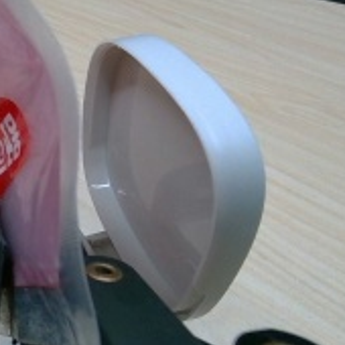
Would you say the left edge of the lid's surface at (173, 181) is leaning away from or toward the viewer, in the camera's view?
Away from the viewer
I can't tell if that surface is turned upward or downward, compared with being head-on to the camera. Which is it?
Downward
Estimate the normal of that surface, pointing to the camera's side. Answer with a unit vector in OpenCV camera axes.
(-0.89, 0.19, -0.42)
